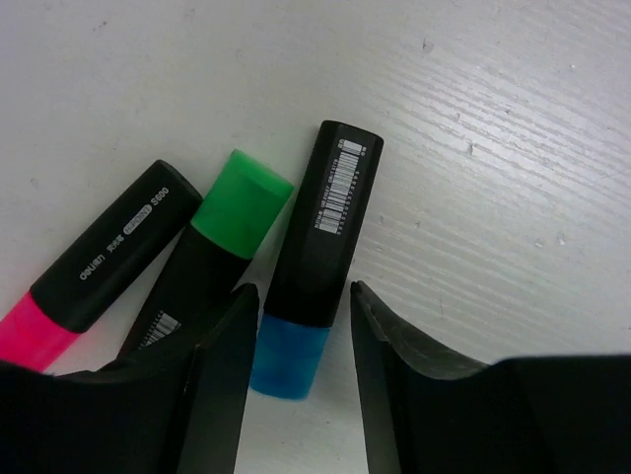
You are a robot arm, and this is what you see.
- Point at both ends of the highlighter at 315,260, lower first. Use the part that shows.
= 272,395 and 357,128
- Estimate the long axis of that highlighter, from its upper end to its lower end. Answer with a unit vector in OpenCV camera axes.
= x=-0.30, y=0.95, z=0.09
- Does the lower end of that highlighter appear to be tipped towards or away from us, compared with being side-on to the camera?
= Away
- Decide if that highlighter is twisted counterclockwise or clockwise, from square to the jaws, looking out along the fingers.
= CW
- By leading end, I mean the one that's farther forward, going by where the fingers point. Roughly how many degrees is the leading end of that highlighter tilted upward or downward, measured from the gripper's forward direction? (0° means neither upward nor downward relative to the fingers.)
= Up by 45 degrees
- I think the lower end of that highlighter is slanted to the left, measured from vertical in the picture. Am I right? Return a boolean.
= True
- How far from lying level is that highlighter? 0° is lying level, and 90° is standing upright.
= 3 degrees
